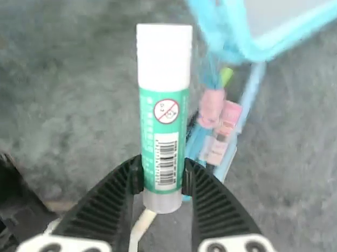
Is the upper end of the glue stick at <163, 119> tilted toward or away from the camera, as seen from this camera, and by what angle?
35° toward.

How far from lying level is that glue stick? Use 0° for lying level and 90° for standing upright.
21°.

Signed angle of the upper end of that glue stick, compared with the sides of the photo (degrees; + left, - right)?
0

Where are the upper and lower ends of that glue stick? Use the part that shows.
<163, 24> and <162, 213>

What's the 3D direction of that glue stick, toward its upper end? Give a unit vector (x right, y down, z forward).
[0.02, -0.85, -0.52]

